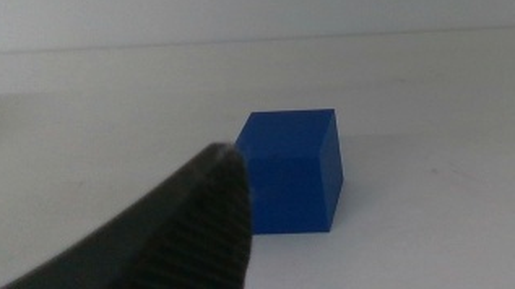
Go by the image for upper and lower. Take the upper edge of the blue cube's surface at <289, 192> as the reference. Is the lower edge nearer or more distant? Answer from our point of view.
more distant
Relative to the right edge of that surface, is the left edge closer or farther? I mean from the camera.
farther
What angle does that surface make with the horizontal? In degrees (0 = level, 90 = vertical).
87 degrees
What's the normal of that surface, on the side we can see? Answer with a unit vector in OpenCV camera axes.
[-0.23, 0.56, -0.80]
